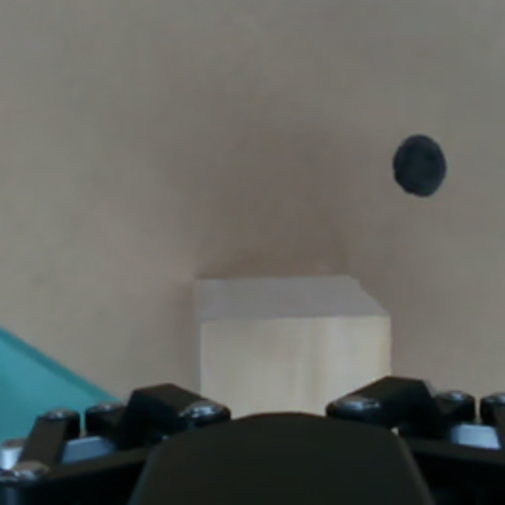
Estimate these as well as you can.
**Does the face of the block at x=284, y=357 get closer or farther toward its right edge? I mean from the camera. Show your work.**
Normal (right, down, forward): (0.11, 0.16, -0.98)
Result: Farther

